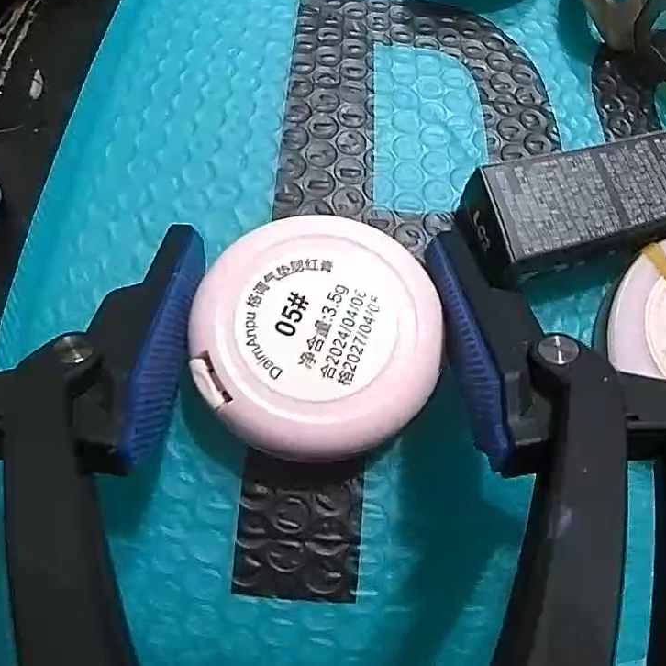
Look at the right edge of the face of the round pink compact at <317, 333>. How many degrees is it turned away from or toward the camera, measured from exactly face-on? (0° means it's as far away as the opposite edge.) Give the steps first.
Normal (right, down, forward): (0.08, -0.25, -0.97)
Result: 3 deg away from the camera
